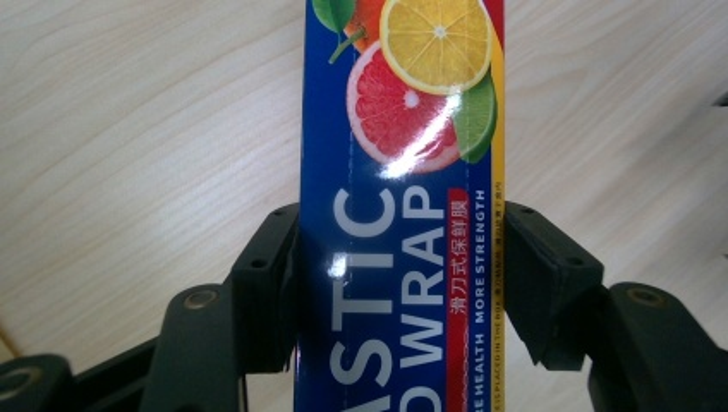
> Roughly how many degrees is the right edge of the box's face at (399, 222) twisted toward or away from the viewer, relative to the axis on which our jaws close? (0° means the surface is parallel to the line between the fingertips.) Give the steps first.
Normal (right, down, forward): [0.04, -0.03, -1.00]
Line between the fingertips: [1.00, 0.00, 0.00]
Result: Away by 3°.
